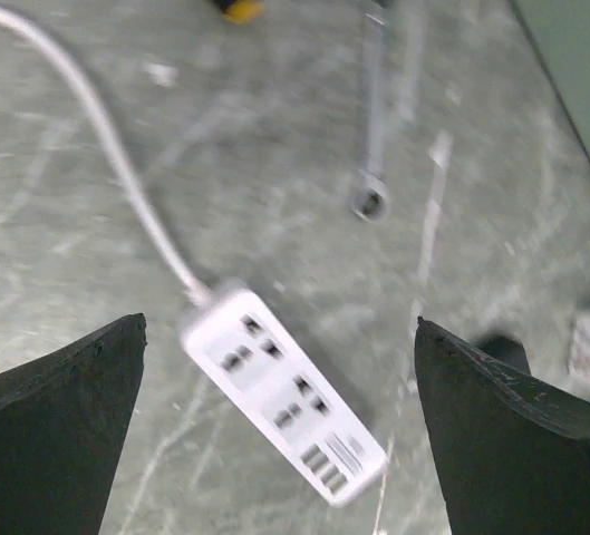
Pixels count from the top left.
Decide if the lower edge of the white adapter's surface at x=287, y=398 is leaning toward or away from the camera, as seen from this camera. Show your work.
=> Normal (right, down, forward): (0.32, 0.19, -0.93)
Result: Away from the camera
